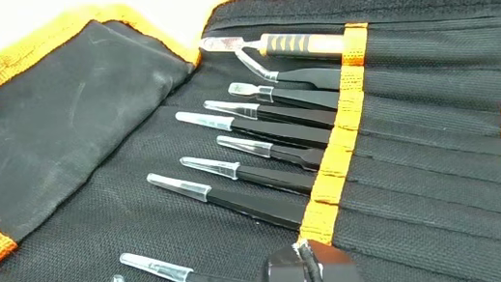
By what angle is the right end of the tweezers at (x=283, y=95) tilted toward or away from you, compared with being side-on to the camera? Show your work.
Ends: right (x=338, y=103); left (x=229, y=88)
Axis, left to right (right, down, forward): (0.93, 0.16, -0.33)
Result: 16 deg toward me
